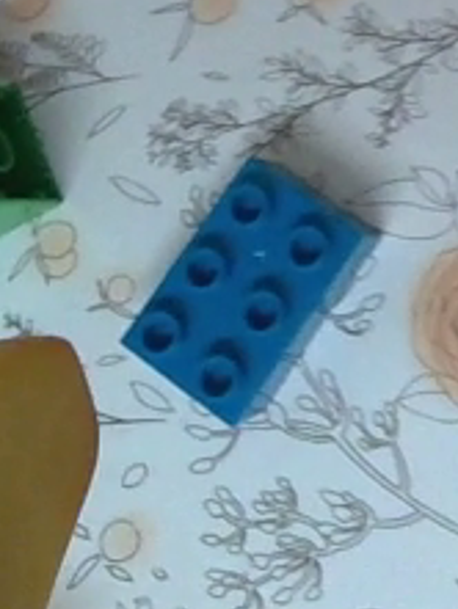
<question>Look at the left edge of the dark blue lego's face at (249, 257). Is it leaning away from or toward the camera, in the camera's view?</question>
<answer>Away.</answer>
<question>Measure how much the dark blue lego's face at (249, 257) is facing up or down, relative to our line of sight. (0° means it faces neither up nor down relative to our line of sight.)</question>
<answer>1° down.</answer>
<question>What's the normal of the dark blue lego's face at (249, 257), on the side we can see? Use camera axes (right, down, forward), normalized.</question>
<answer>(-0.36, 0.06, -0.93)</answer>
